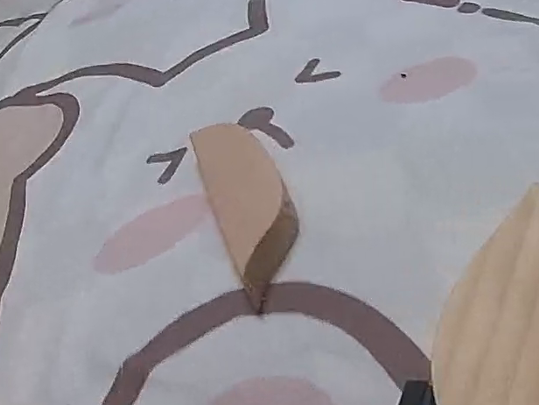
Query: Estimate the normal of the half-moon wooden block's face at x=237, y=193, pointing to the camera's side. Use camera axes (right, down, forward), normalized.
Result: [-0.28, -0.73, -0.63]
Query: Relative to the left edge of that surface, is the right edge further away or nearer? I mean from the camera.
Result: nearer
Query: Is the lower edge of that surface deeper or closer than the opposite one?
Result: closer
